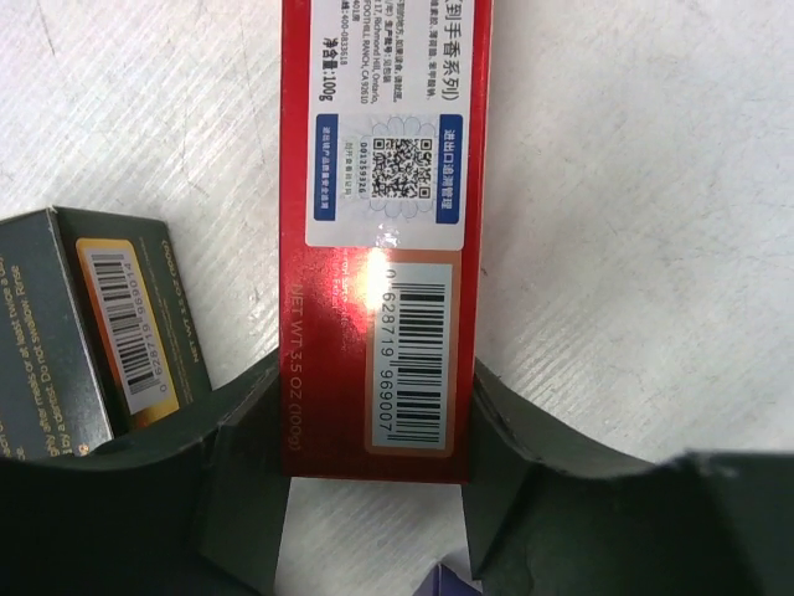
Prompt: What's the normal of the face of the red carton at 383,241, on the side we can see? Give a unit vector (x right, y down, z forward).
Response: x=-0.08, y=0.08, z=-0.99

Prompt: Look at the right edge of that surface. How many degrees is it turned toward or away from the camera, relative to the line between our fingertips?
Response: toward the camera by 4°

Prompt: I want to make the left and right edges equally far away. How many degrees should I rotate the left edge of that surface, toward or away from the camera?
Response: turn it toward the camera by 6°

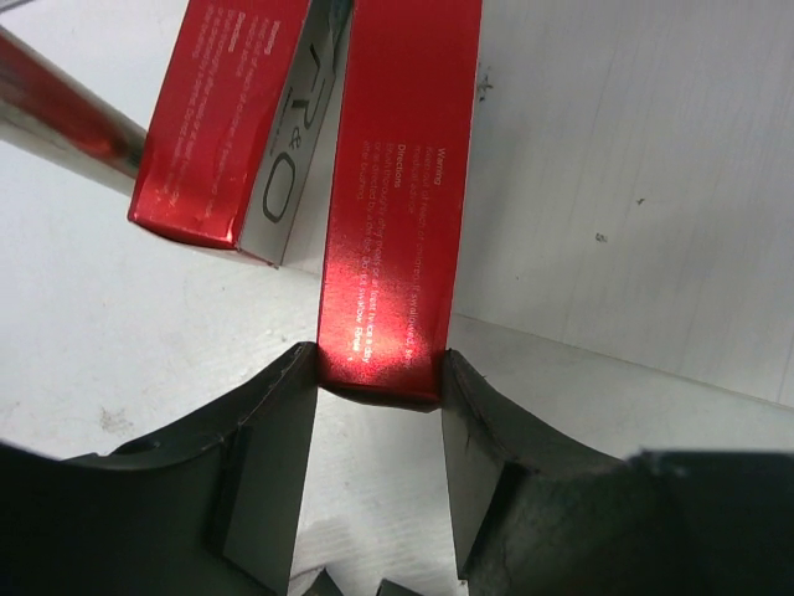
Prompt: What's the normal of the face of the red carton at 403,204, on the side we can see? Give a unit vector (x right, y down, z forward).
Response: x=-0.08, y=-0.06, z=-1.00

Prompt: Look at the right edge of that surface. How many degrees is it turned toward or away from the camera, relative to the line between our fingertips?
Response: toward the camera by 4°

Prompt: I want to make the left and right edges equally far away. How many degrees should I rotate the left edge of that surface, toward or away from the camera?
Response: turn it toward the camera by 4°

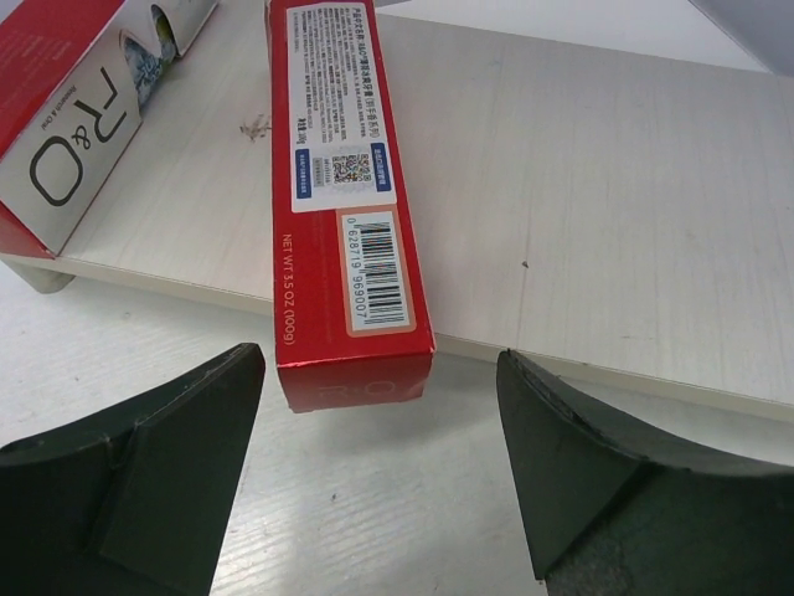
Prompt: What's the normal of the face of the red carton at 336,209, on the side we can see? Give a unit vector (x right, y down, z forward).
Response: x=0.01, y=-0.49, z=-0.87

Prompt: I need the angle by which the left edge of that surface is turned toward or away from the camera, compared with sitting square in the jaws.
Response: toward the camera by 1°

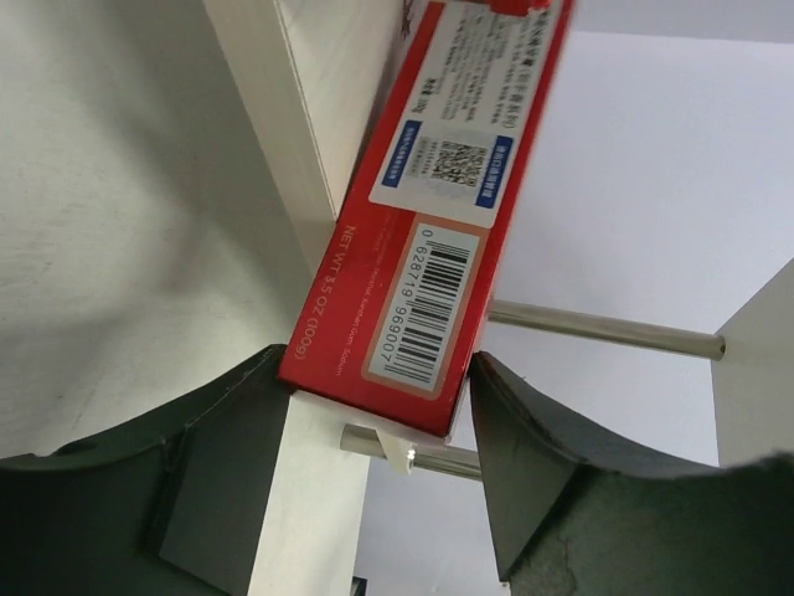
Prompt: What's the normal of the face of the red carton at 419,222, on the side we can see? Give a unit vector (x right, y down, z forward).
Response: x=-0.17, y=-0.31, z=-0.93

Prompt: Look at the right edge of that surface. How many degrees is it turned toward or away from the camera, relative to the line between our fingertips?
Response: toward the camera by 10°

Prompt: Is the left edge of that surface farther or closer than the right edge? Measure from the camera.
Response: farther

